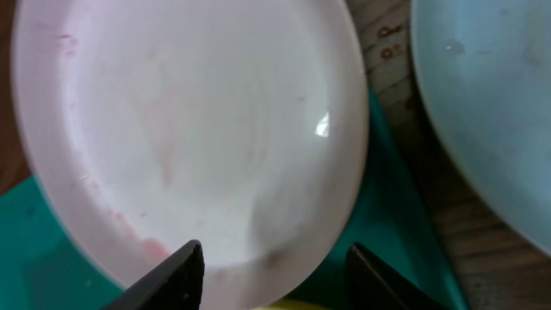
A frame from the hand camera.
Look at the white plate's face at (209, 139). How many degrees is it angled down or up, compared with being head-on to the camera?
Down by 7°.

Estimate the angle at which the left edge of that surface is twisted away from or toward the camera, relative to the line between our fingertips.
Away by 20°.

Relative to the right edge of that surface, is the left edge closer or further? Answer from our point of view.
Further.

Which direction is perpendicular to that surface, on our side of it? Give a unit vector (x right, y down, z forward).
[-0.34, 0.15, -0.93]

